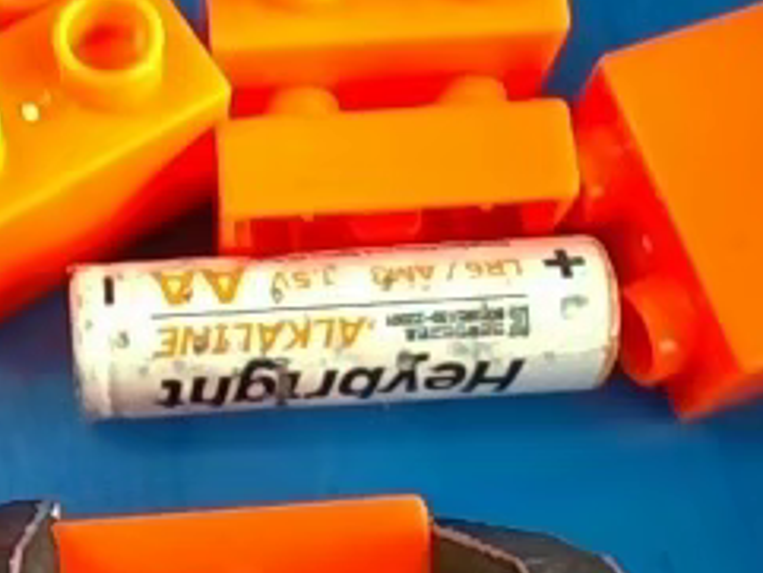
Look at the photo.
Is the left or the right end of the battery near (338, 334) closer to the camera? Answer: left
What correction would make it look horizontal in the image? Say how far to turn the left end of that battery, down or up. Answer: turn it 4° up
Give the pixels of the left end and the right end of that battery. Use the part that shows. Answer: (73, 352) and (618, 316)
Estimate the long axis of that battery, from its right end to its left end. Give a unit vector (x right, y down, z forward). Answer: x=-0.97, y=0.05, z=-0.25
